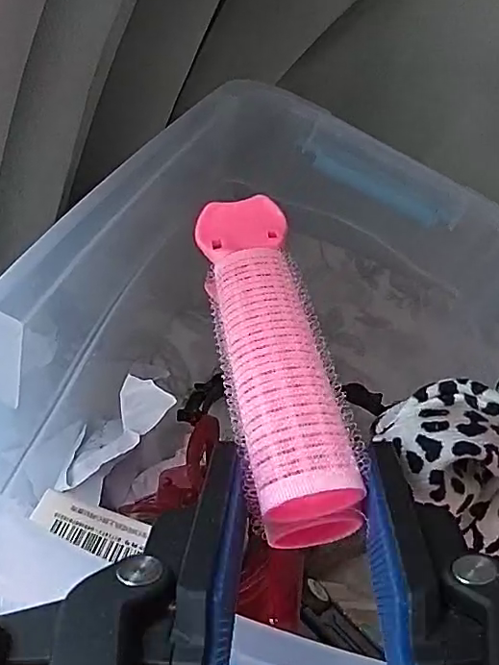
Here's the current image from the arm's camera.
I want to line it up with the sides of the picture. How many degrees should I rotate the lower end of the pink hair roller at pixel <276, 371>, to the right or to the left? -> turn it left by 14°
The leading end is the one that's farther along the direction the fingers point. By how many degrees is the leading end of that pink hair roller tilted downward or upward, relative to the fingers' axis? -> up by 34°
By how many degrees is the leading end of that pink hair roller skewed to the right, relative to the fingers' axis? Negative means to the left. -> -15
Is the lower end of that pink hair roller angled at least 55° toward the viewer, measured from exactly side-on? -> no
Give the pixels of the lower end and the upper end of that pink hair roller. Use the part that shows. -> <320, 546> and <234, 196>
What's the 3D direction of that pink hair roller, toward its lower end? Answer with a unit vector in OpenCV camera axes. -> [0.17, 0.77, -0.62]
